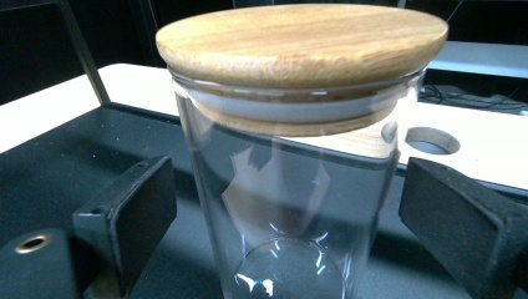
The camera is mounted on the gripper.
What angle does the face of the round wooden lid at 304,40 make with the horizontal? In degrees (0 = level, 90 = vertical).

0 deg

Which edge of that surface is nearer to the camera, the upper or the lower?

the lower edge

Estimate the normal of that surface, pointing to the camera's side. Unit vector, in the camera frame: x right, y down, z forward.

x=-0.06, y=-0.81, z=-0.58

